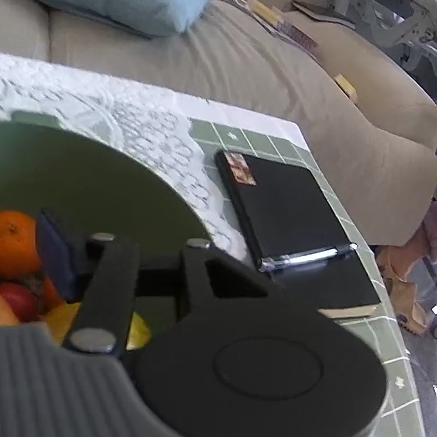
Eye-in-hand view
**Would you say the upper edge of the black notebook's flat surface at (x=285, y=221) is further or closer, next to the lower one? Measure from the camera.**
Further.

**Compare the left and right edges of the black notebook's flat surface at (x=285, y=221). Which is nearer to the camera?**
Left.

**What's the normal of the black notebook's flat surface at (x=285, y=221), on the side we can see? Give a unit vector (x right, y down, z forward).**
x=0.45, y=-0.69, z=-0.56

